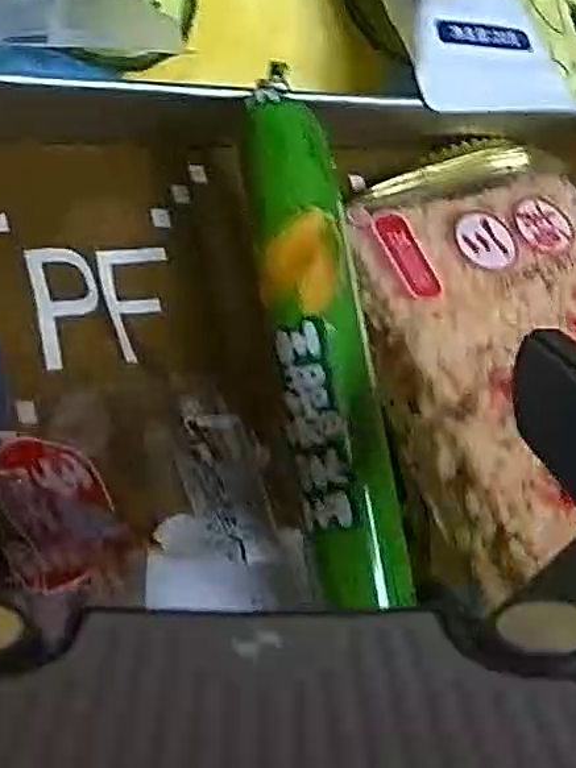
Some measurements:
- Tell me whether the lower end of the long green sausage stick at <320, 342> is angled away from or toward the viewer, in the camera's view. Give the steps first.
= Ends: lower <369, 614>; upper <270, 67>
Axis, upper to lower (right, down, forward): (0.17, 0.98, -0.10)
Result: Toward the viewer.
